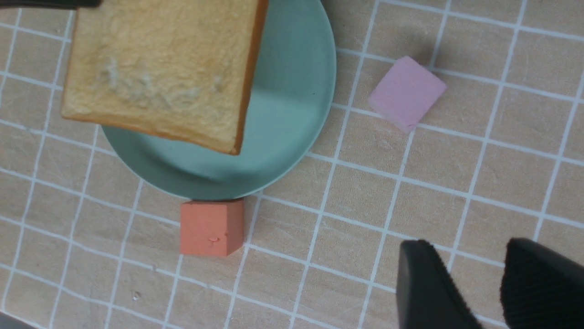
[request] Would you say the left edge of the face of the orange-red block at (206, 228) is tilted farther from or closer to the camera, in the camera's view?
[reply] Farther.
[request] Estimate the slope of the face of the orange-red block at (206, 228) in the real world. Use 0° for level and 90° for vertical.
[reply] 2 degrees.
